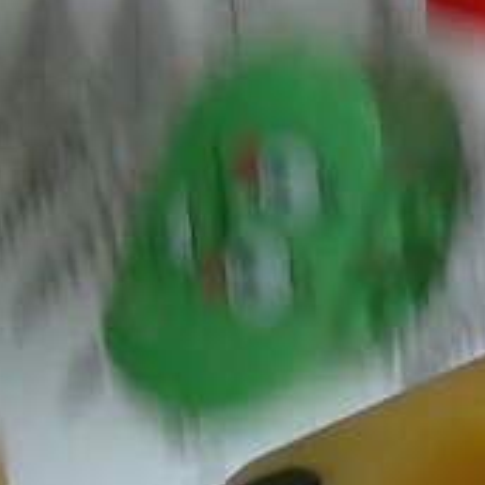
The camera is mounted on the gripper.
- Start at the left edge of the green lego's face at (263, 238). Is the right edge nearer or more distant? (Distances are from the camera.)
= Nearer
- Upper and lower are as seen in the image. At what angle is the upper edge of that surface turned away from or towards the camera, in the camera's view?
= 3° towards
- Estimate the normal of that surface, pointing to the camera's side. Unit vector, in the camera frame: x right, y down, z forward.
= [-0.53, 0.04, -0.85]
